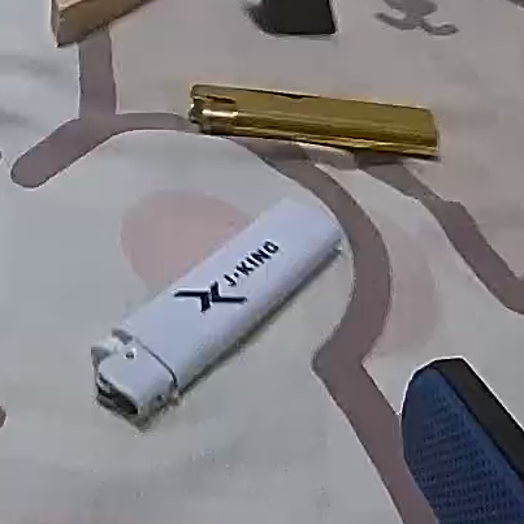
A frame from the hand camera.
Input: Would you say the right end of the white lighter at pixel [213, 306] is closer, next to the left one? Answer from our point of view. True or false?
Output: false
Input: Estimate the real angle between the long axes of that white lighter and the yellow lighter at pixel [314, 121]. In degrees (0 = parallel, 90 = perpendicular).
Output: 53 degrees
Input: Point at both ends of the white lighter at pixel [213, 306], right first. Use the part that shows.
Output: [324, 208] and [99, 400]
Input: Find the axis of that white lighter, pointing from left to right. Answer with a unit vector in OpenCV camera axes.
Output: x=0.60, y=-0.52, z=0.60
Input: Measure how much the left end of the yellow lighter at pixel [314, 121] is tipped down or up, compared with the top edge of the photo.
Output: up by 7 degrees
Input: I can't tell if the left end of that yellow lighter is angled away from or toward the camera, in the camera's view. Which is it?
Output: toward
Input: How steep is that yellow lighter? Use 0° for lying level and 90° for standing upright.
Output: 0 degrees
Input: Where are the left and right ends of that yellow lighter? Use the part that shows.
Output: [189, 105] and [439, 137]
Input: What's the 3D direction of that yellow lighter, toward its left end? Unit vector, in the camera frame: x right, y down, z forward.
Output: x=-0.98, y=-0.12, z=-0.13
